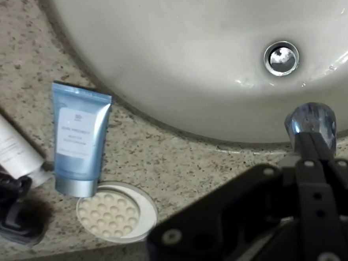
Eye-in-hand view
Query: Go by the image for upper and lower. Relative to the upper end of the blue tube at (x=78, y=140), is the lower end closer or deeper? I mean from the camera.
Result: deeper
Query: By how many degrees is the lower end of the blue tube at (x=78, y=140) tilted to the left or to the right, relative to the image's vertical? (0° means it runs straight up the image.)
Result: 2 degrees left
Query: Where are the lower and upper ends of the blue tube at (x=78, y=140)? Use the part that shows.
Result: (x=76, y=198) and (x=80, y=84)
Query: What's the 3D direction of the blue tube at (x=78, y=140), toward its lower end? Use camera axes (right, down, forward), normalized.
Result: [-0.13, 0.91, 0.40]
